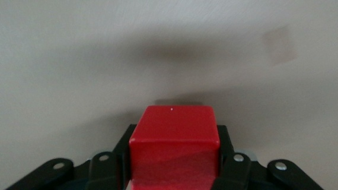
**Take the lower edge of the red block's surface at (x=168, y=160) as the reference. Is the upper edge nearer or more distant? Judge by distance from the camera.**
Nearer.

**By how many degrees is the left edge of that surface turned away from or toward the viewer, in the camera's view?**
6 degrees away.

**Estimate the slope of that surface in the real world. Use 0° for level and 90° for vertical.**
5 degrees.

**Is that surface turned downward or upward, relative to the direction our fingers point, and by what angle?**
6 degrees down.

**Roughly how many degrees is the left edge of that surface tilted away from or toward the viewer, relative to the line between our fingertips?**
0 degrees.

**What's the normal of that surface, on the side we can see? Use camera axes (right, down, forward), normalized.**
[-0.09, 0.37, -0.92]

